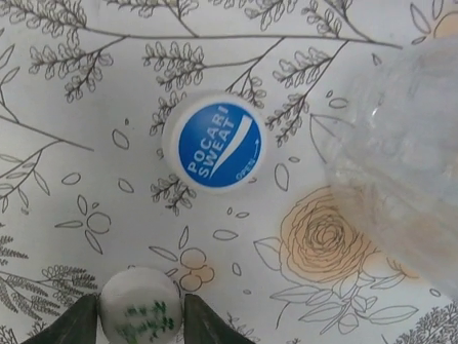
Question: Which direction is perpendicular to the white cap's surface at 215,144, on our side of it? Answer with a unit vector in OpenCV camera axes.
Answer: [0.25, 0.20, -0.95]

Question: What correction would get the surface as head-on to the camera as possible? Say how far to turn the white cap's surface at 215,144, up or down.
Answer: turn it up by 8 degrees

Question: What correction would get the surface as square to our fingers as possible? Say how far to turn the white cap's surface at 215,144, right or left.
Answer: turn it left by 4 degrees

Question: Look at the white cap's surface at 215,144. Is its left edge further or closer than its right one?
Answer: closer

